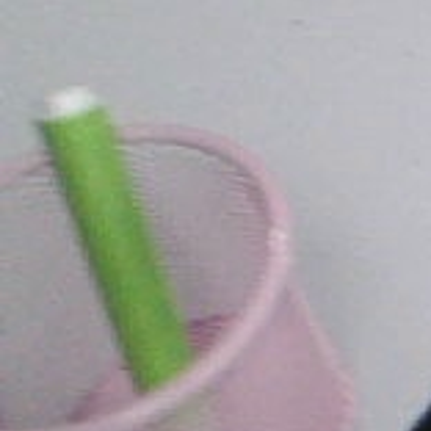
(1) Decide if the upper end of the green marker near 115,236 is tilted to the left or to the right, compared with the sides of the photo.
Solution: left
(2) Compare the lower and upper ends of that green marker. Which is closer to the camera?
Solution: upper
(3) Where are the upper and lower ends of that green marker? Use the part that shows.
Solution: 64,90 and 166,382
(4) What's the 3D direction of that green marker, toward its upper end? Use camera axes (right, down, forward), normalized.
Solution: [-0.24, -0.79, -0.56]
